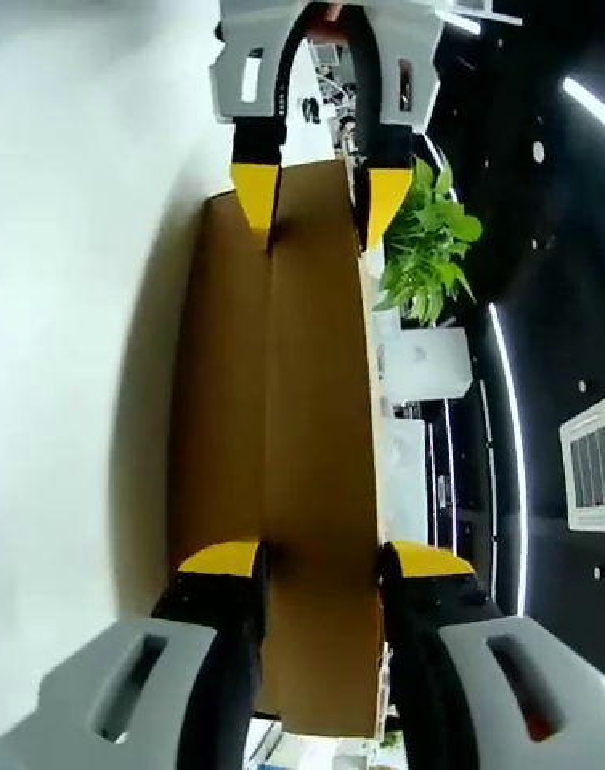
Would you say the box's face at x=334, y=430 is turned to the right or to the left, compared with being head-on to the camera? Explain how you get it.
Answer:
Normal (right, down, forward): [-0.36, -0.32, -0.88]
Result: to the left
